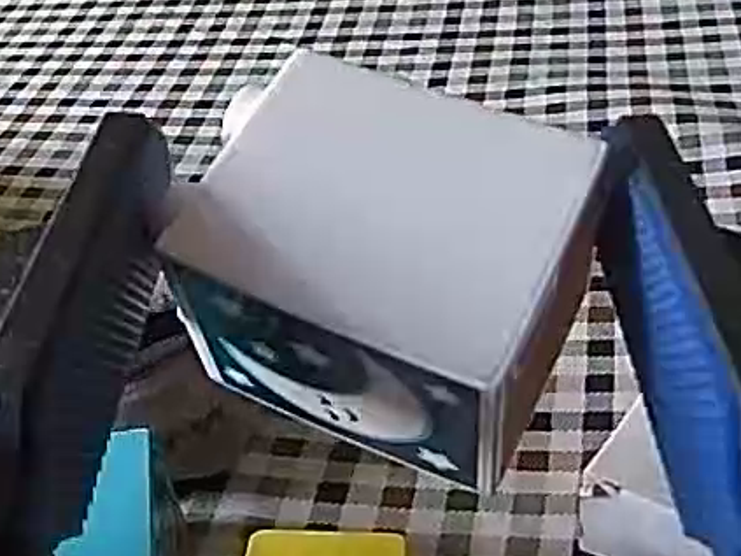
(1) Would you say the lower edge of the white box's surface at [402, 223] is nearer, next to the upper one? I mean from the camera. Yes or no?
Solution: yes
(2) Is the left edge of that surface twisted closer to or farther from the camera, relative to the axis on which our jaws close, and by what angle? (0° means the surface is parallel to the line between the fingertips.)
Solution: 5° farther
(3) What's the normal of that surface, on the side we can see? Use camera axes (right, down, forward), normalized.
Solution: x=-0.09, y=-0.44, z=-0.89
